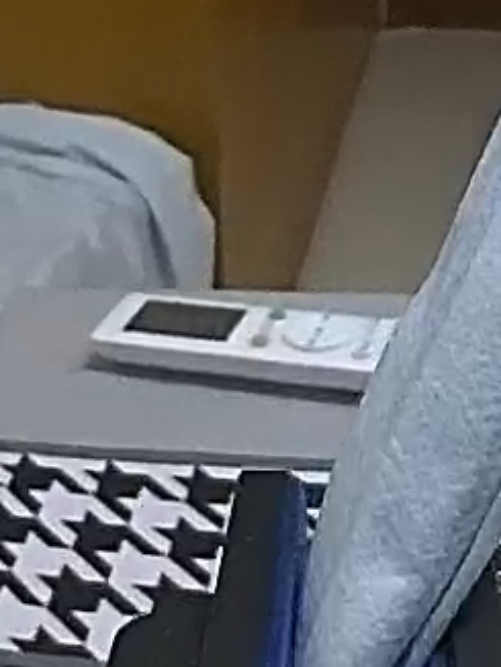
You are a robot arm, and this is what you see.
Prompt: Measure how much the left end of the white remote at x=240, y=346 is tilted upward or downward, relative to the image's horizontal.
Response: 7 degrees up

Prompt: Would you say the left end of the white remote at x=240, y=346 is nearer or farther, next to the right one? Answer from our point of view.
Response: farther

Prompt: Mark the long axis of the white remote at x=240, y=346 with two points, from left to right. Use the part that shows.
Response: x=90, y=327 and x=391, y=364

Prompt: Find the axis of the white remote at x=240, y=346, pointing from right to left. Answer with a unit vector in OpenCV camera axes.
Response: x=-0.94, y=-0.11, z=0.31

